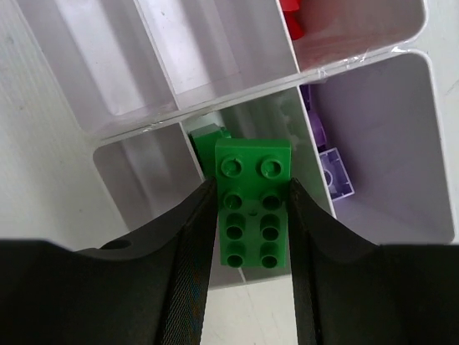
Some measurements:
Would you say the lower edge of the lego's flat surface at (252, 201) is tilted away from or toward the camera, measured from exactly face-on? Away
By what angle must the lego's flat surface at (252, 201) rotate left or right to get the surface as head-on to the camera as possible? Turn it right by 4 degrees
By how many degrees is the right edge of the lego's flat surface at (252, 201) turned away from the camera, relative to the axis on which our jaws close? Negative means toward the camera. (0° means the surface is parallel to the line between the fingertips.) -1
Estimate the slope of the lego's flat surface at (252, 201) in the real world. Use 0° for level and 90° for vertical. 19 degrees
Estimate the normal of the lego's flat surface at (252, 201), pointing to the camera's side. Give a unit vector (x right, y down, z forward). x=-0.13, y=0.40, z=-0.91
